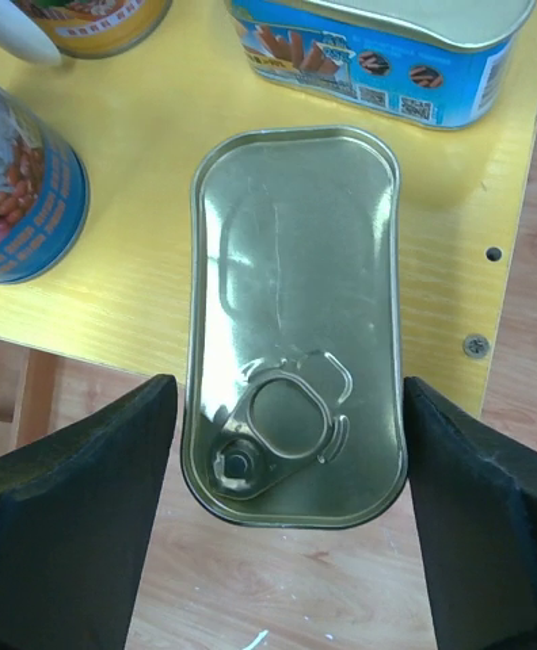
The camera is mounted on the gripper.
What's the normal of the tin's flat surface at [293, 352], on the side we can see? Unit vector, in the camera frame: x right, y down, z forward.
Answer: (-0.14, -0.23, -0.96)
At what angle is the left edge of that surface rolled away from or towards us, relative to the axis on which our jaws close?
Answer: Away by 4 degrees
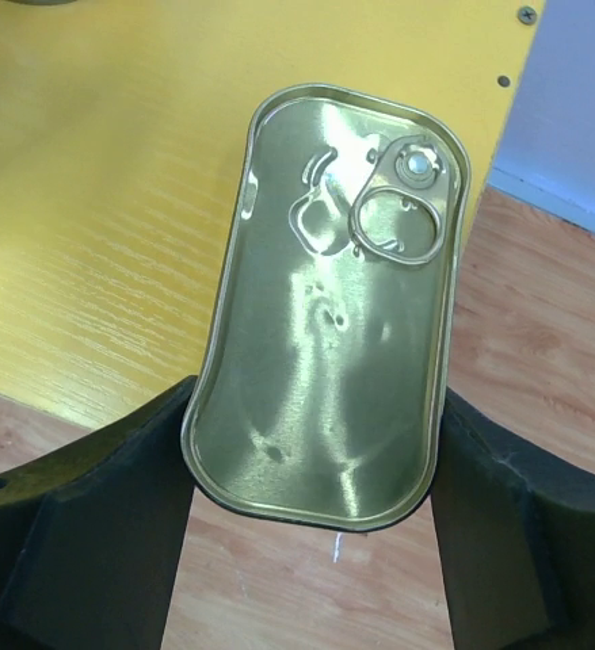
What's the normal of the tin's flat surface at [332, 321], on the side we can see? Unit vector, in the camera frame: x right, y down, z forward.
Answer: (0.00, -0.24, -0.97)
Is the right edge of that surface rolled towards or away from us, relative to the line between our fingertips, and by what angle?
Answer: Away by 4 degrees
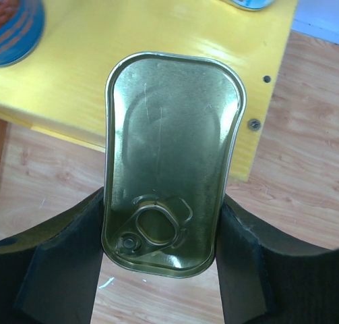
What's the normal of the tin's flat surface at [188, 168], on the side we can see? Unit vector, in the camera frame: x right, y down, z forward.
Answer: (0.00, 0.19, -0.98)
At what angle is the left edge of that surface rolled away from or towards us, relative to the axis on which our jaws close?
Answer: 0 degrees
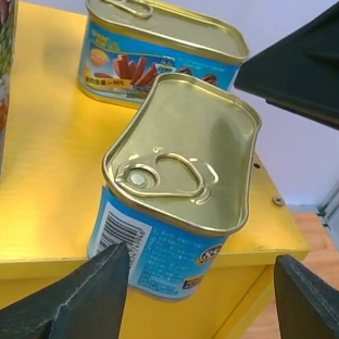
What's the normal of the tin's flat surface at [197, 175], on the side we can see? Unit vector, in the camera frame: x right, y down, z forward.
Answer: (0.31, -0.73, -0.60)
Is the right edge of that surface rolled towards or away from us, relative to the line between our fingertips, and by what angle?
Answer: Away by 21 degrees
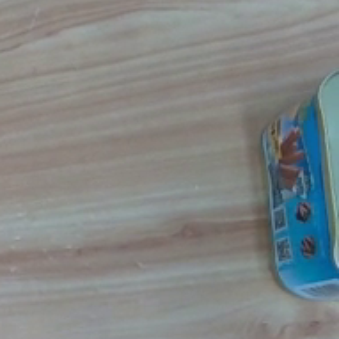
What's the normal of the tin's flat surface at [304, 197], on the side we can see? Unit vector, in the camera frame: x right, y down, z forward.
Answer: (-0.92, -0.01, -0.39)
